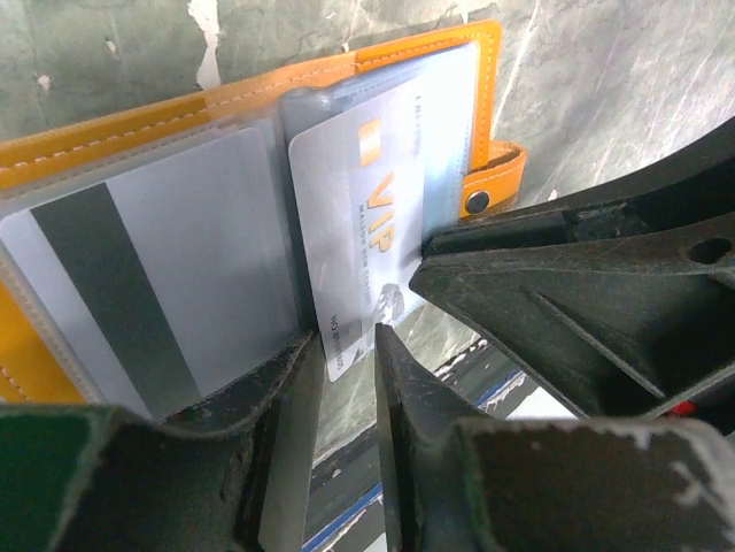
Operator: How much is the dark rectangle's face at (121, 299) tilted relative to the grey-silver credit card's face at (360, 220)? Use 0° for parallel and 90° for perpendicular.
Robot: 1°.
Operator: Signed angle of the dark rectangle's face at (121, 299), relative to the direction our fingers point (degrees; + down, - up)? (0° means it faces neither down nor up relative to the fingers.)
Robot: -13
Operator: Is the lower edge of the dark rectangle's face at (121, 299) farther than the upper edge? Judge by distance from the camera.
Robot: Yes.
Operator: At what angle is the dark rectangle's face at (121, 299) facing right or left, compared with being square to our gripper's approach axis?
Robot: Right by 45°.
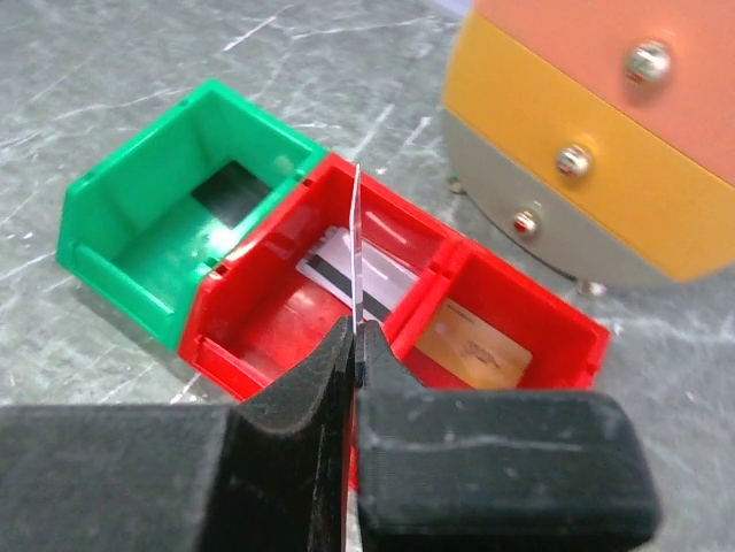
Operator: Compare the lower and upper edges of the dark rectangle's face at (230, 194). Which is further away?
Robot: Upper.
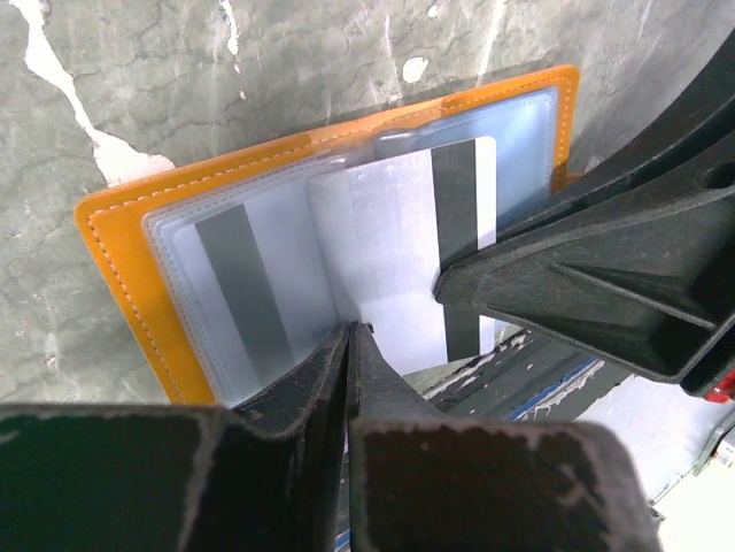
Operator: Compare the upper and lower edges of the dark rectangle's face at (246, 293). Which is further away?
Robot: Lower.
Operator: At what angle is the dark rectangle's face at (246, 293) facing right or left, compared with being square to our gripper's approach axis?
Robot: Right by 32°.
